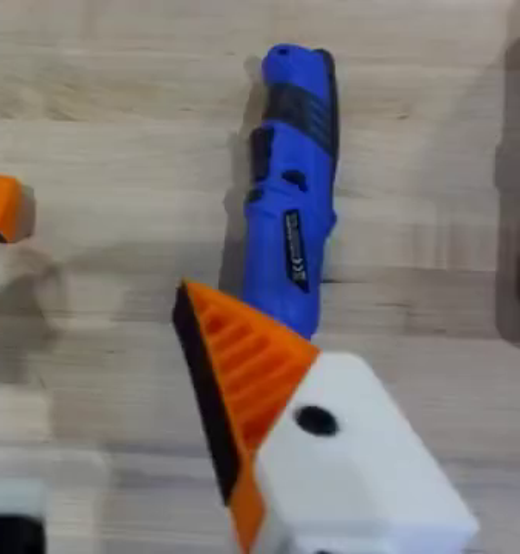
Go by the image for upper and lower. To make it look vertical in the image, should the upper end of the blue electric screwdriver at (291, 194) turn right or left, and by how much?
Turn it left by 7°

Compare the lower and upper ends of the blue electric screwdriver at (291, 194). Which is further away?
Upper

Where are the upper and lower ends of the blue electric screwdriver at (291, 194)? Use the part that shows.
(308, 43) and (274, 334)

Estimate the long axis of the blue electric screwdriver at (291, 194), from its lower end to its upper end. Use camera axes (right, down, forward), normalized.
[0.11, -0.98, 0.14]

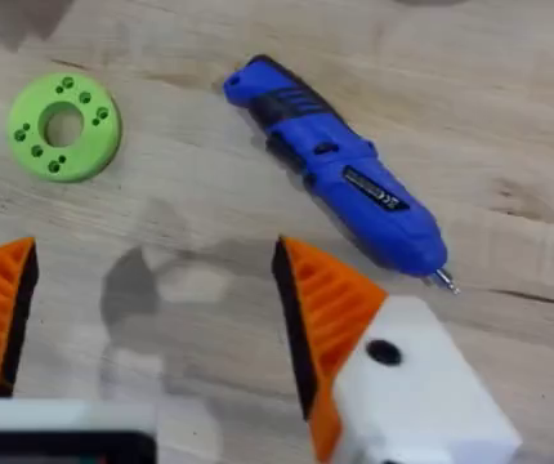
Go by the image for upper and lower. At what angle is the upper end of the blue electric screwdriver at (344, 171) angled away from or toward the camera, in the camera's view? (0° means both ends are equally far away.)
Away by 4°

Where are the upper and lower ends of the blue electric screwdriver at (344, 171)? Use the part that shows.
(246, 61) and (452, 295)

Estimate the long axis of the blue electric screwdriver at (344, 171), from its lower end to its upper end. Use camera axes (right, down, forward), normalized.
[-0.61, -0.79, 0.05]

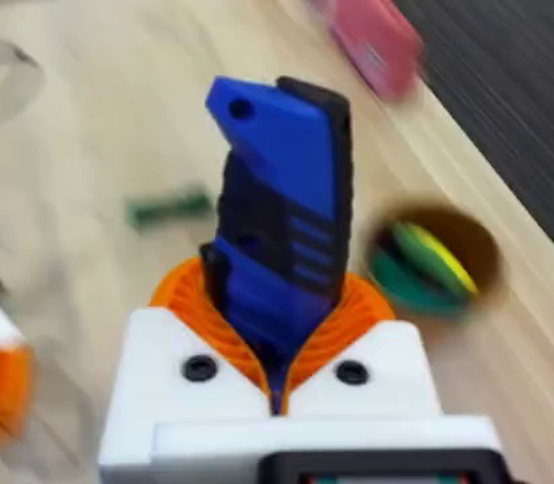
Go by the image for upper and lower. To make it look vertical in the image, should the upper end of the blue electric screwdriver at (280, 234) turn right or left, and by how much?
Turn it left by 4°

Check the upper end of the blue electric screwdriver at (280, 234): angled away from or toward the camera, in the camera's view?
Toward

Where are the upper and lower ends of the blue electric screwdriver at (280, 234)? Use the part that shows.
(292, 78) and (268, 388)

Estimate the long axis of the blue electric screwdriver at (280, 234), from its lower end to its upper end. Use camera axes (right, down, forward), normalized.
[0.07, -0.91, -0.40]

